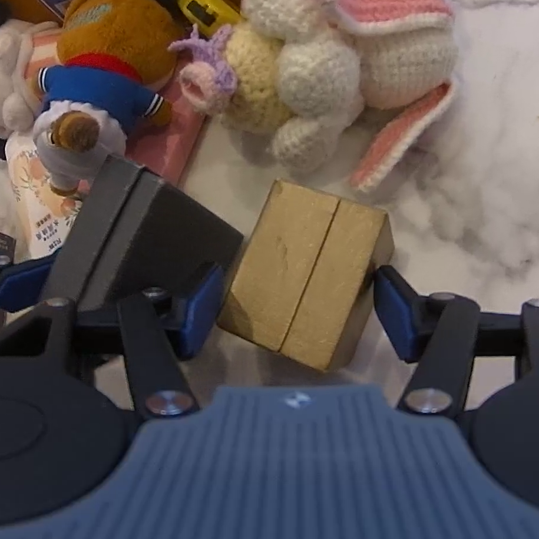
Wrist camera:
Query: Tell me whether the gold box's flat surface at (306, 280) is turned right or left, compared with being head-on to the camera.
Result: Left.
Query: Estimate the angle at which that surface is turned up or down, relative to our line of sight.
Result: Up by 7°.
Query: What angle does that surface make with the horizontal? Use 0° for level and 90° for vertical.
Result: 1°.
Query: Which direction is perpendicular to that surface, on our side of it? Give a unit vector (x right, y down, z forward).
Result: (-0.32, -0.14, -0.94)
